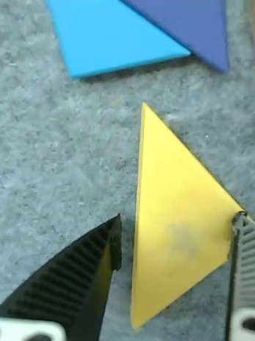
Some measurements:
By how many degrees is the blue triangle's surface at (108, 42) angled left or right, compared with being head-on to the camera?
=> 3 degrees left.
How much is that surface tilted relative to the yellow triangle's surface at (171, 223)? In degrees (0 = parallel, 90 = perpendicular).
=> 2 degrees.
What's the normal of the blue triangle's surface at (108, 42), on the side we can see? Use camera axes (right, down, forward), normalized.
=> [0.00, 0.43, -0.90]
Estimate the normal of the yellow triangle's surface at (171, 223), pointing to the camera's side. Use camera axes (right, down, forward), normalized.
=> [-0.02, 0.40, -0.92]
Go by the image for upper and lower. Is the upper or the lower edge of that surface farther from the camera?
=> Lower.
